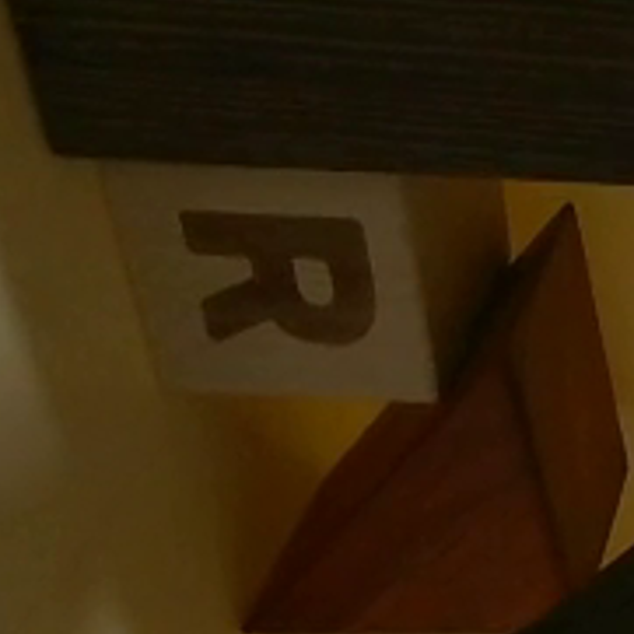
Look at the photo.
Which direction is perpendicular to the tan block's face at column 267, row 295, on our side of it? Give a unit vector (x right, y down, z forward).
x=-0.21, y=0.61, z=-0.76
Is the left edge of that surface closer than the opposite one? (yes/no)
no
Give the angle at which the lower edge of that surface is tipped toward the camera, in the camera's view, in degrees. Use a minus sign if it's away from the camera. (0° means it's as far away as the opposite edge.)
-38
